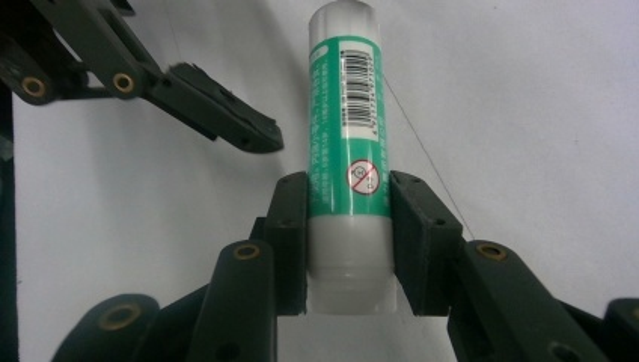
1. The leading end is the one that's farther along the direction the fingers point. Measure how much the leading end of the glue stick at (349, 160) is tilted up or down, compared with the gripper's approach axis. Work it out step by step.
Ends: upper (346, 0); lower (351, 313)
Axis, lower to upper (right, down, forward): (0.01, -0.97, 0.25)
Fingers: (-0.01, -0.31, 0.95)
Result: Up by 58°.
